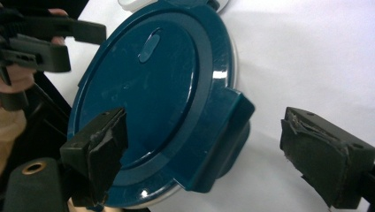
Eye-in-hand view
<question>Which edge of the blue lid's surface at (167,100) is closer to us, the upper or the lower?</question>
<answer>the lower edge</answer>
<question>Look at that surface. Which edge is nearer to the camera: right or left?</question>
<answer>the right edge</answer>
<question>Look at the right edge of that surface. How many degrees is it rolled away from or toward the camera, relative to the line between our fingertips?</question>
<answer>toward the camera by 32 deg</answer>
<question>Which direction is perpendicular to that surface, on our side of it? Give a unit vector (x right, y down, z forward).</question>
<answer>(-0.53, -0.30, -0.79)</answer>
